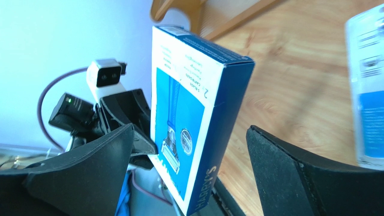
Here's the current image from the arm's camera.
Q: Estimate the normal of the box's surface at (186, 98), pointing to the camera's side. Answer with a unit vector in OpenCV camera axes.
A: [-0.82, 0.25, -0.51]
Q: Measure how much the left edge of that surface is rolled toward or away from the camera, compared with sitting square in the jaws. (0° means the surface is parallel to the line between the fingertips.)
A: Away by 55°
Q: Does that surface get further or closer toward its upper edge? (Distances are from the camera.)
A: Closer
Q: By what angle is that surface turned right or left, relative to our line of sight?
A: Left by 59°
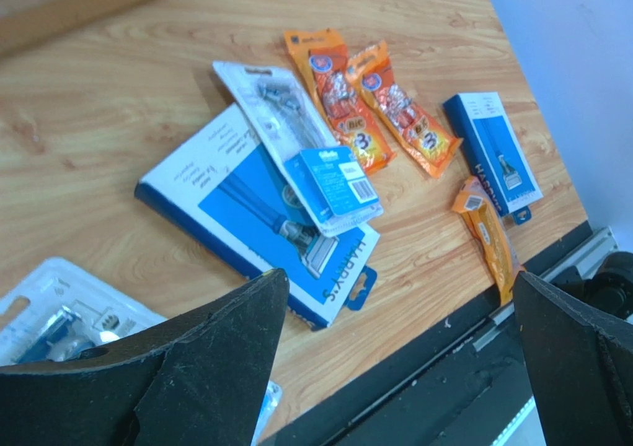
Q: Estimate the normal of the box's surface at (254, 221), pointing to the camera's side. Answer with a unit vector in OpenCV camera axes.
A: [0.47, -0.31, -0.83]
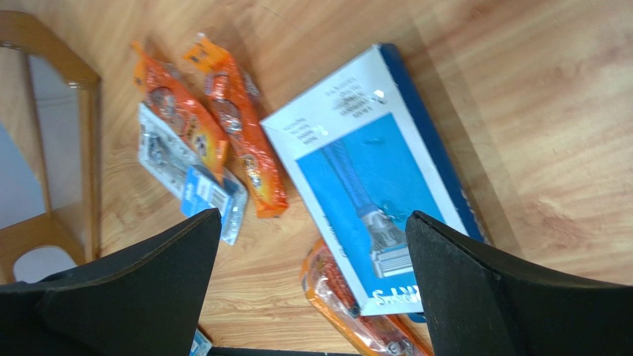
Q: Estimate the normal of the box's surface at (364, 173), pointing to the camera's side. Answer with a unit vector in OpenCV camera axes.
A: [-0.50, 0.36, -0.79]
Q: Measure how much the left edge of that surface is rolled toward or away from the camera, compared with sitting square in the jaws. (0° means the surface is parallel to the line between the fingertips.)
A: Away by 30°
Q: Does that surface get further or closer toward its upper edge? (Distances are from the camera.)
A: Closer
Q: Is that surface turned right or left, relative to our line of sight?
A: Left
